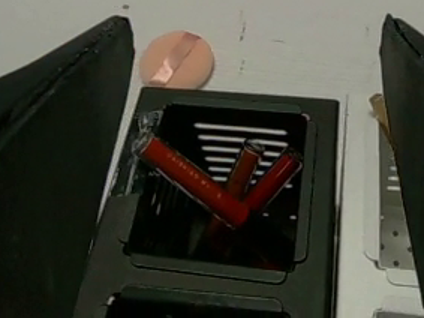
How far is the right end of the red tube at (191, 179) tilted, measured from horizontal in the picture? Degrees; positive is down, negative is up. 38
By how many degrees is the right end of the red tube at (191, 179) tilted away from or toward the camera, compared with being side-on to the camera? 11 deg away from the camera
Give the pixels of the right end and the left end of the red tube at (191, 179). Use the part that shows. (245, 221) and (137, 137)
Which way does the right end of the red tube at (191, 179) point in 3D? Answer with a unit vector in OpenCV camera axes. (0.78, 0.60, 0.19)
